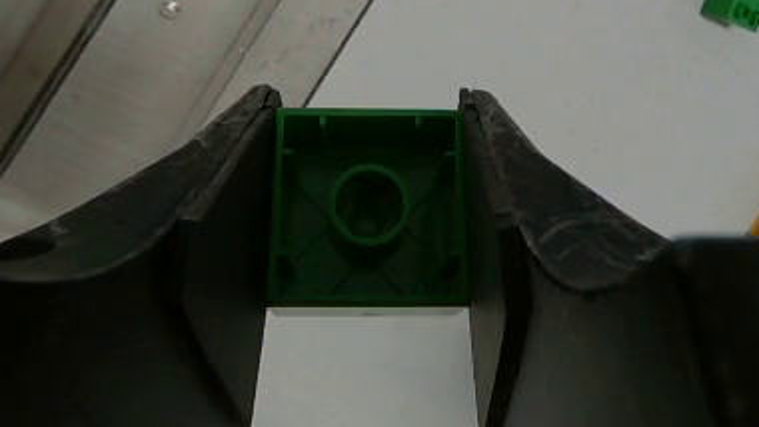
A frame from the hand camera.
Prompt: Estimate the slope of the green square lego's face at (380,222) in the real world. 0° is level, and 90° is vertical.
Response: 49 degrees

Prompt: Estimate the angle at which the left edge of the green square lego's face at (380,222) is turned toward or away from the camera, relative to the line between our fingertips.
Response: toward by 4 degrees

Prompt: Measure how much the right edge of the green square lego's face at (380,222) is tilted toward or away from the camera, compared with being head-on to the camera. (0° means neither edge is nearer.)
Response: away by 2 degrees

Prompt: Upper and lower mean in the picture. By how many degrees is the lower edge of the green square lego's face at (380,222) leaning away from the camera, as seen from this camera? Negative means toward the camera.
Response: -12

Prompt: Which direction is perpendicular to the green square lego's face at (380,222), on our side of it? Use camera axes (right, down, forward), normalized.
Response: x=0.03, y=-0.22, z=-0.98

